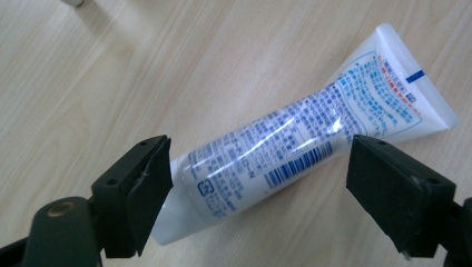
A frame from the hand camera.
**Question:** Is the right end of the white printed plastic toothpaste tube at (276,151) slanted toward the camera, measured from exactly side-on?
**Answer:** no

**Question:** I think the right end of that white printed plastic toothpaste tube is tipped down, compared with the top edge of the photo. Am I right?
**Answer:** no

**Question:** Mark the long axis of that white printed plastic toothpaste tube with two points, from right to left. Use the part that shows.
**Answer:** (420,67) and (148,224)

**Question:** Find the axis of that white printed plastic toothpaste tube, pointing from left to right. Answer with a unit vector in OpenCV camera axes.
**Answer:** x=0.87, y=-0.49, z=0.07

